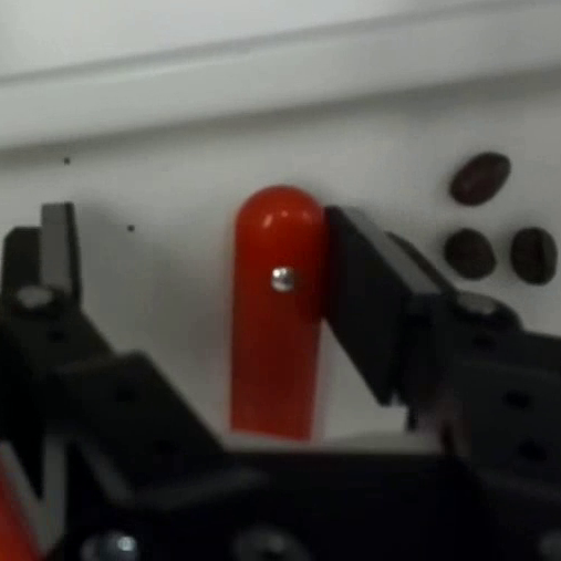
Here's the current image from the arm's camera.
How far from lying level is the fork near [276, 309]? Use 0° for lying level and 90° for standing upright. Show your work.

Ends: lower [272, 438]; upper [280, 185]
Axis, upper to lower (right, down, forward): (-0.05, 0.93, 0.35)
Up: (0.22, 0.27, -0.94)
Result: 5 degrees

